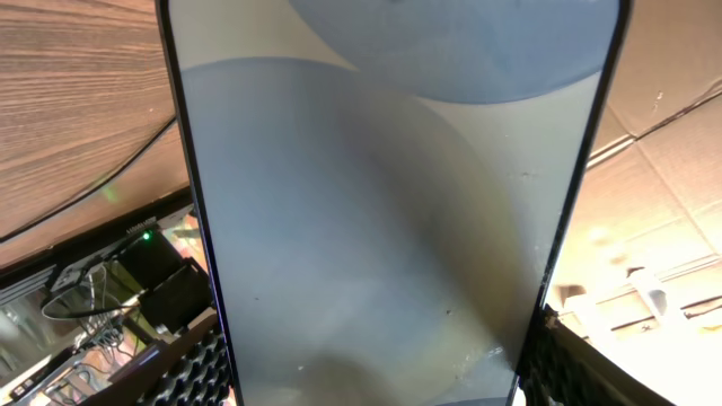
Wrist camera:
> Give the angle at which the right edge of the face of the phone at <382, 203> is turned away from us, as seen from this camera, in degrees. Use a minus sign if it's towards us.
3
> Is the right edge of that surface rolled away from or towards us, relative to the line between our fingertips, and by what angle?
0°
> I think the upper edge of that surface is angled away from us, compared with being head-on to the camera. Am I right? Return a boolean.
false
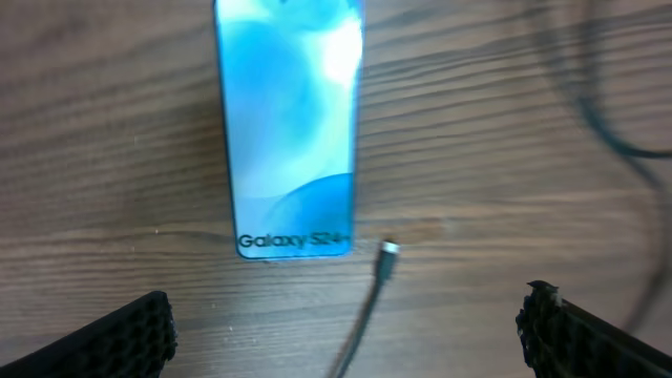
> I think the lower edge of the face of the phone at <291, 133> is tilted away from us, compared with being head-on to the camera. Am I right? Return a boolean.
true
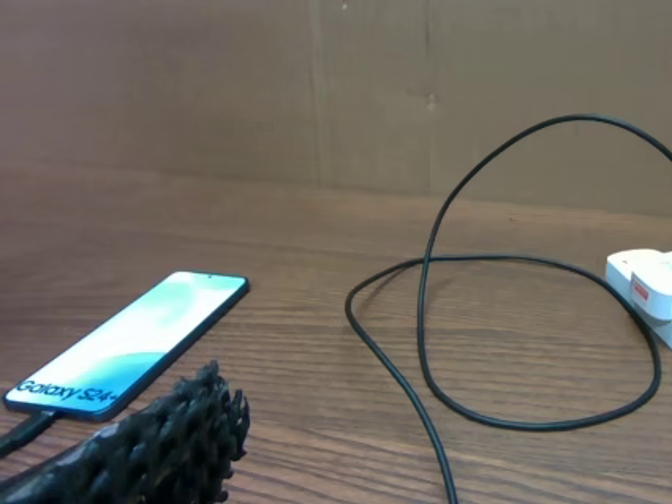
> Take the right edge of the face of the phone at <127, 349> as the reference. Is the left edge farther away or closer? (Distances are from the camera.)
farther away
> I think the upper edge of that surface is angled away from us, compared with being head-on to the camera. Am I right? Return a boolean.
true
